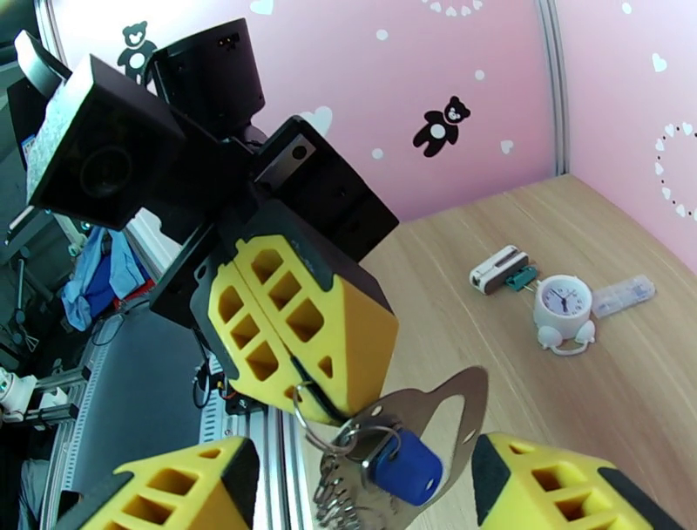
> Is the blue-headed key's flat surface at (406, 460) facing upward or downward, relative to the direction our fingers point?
upward
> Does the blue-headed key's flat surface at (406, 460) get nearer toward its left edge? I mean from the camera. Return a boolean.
true
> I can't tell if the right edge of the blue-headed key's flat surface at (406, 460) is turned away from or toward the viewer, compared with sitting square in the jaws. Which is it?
away from the viewer
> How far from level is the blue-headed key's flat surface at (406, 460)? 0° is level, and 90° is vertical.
71 degrees
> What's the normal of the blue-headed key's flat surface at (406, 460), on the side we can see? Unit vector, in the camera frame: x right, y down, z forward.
[0.52, 0.04, -0.85]
